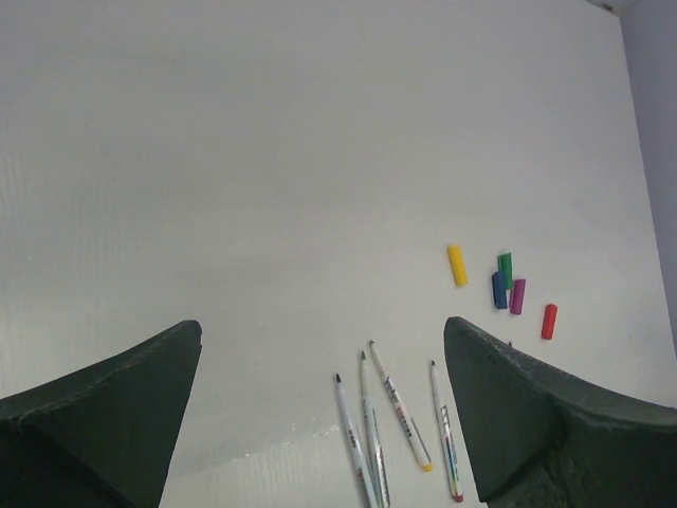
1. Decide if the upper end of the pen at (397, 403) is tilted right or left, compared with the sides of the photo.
left
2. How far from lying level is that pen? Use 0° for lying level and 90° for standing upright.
3°
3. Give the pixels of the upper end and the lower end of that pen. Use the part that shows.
(368, 342) and (429, 471)
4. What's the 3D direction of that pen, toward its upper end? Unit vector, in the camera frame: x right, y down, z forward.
(-0.43, -0.90, -0.05)
